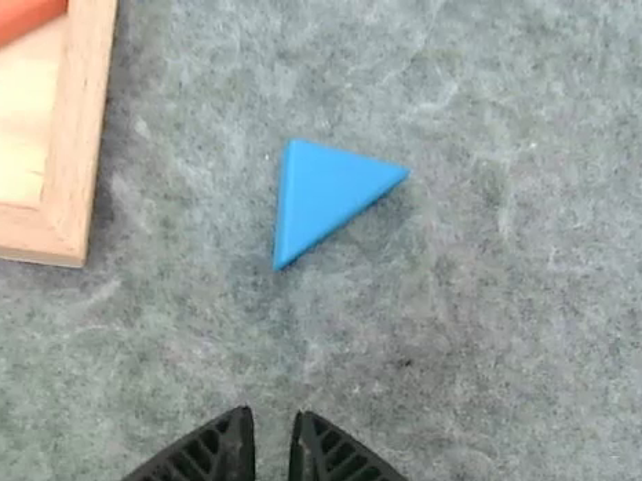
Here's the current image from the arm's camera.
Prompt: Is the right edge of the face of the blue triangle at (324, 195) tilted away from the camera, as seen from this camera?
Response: Yes.

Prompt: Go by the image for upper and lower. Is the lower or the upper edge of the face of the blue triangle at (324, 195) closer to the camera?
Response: Lower.

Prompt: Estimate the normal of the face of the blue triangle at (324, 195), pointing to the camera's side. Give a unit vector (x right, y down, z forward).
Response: (0.34, -0.29, -0.90)

